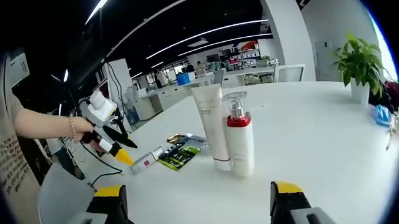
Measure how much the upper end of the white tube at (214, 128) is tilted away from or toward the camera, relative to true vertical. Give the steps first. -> Ends: upper (204, 85); lower (224, 171)
Axis, lower to upper (right, down, forward): [-0.25, -0.94, -0.23]
Up: [-0.27, -0.92, -0.29]
Result: 4° away from the camera
